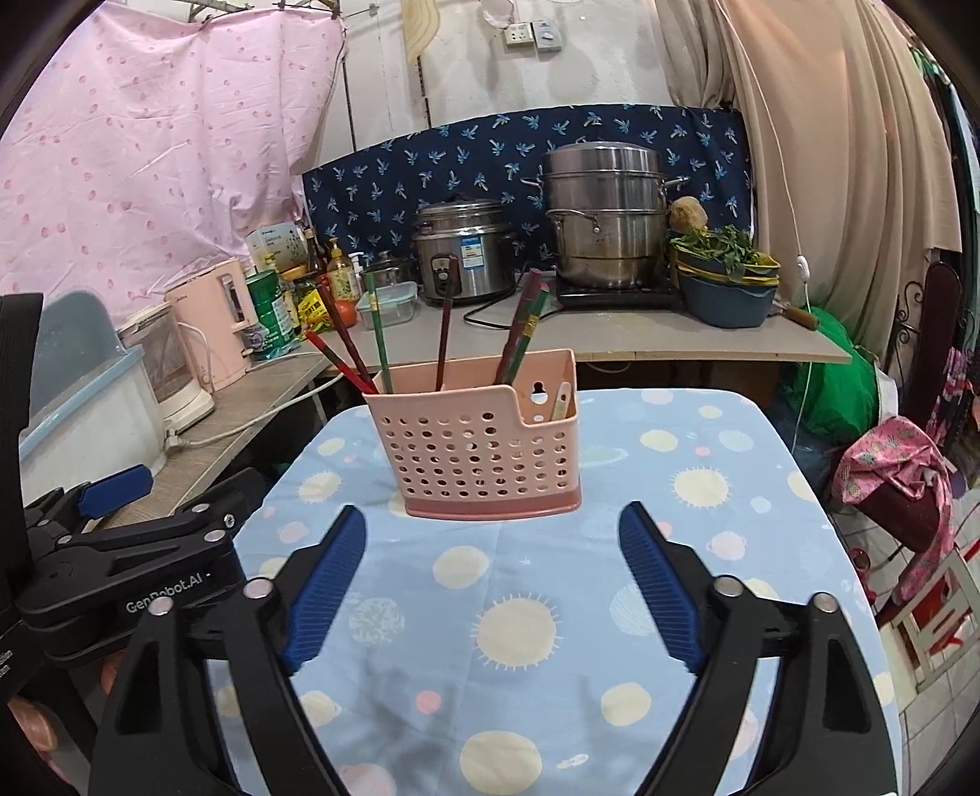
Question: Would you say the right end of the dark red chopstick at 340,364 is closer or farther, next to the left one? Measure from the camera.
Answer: farther

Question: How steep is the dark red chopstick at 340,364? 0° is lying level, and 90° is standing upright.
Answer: 63°

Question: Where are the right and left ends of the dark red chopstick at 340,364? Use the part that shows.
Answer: 374,396 and 306,331

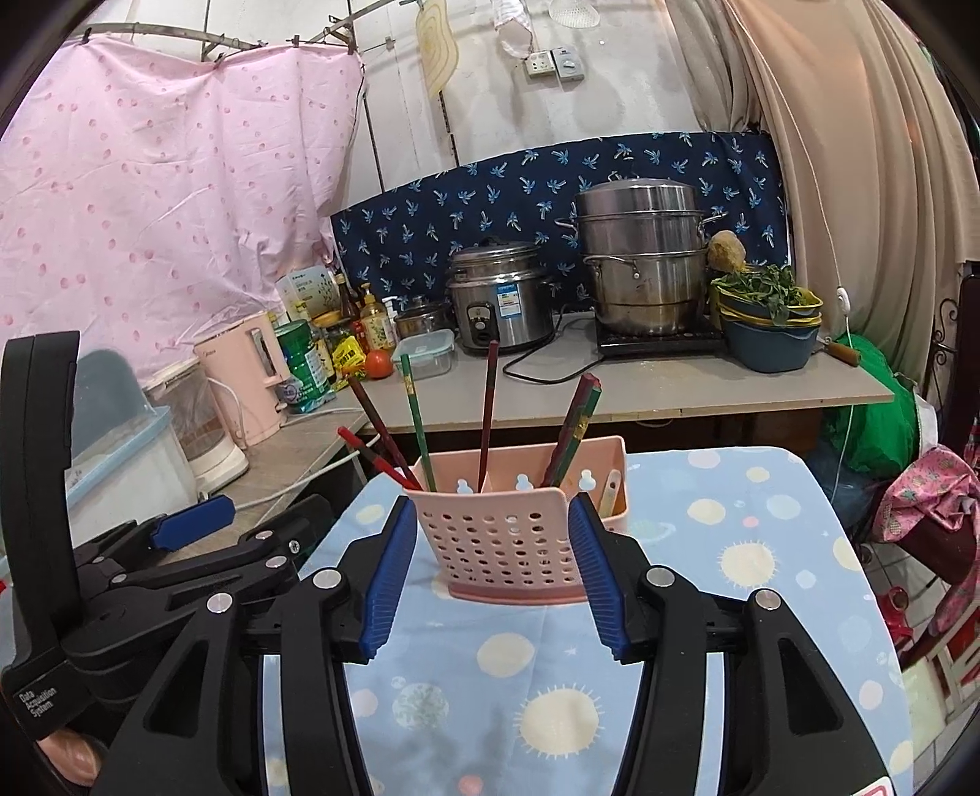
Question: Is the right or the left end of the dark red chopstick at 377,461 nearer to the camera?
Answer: the left end

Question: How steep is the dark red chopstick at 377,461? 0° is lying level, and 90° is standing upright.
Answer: 64°

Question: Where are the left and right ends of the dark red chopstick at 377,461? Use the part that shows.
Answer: 338,428 and 418,492

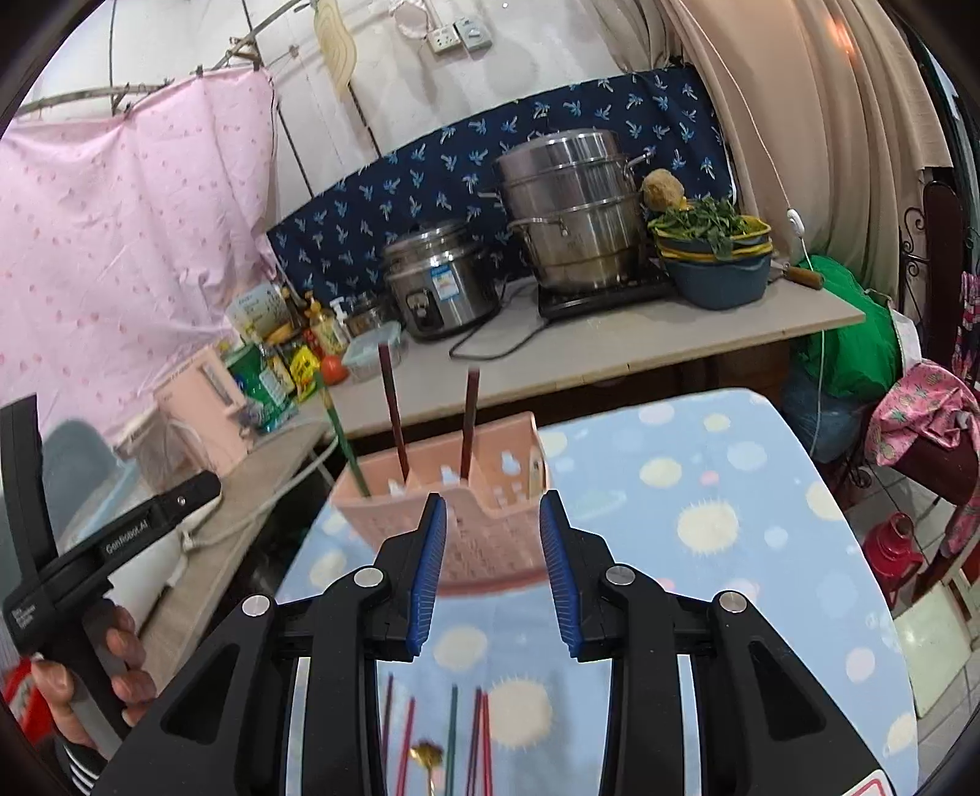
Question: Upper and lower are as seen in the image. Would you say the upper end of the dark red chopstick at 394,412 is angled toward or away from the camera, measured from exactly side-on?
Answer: toward

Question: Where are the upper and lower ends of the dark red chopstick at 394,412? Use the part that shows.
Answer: 382,342 and 408,481

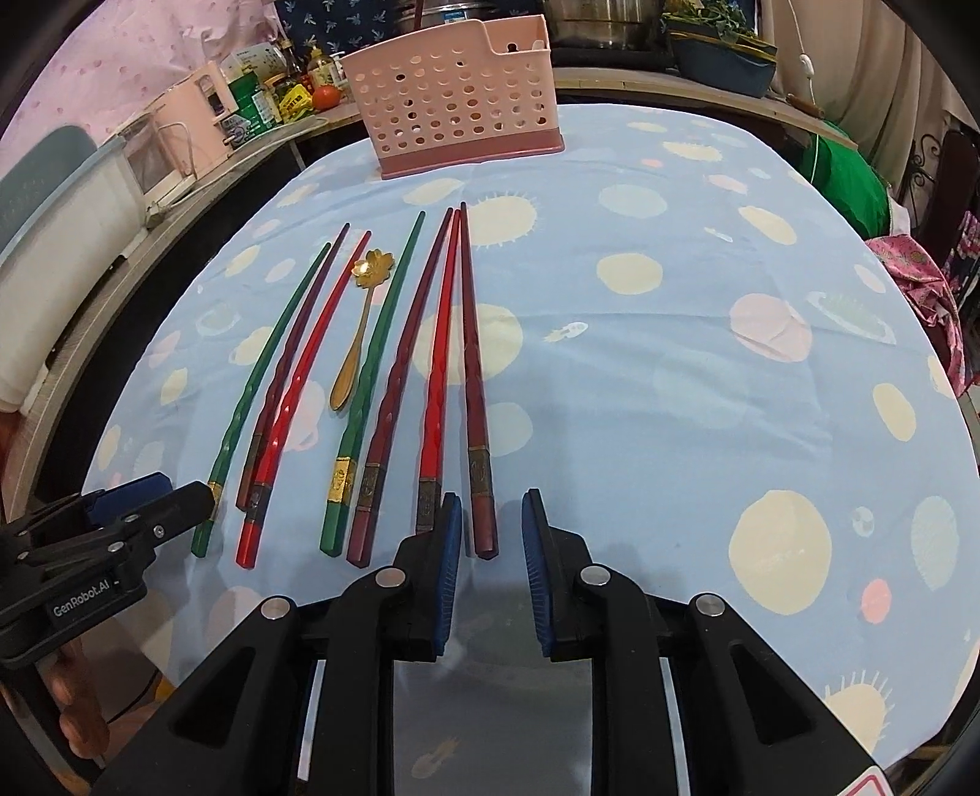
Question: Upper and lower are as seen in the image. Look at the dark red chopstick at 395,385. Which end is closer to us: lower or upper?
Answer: the lower end

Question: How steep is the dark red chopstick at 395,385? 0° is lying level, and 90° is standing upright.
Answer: 0°

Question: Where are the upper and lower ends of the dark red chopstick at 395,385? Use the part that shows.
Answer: 450,208 and 356,566

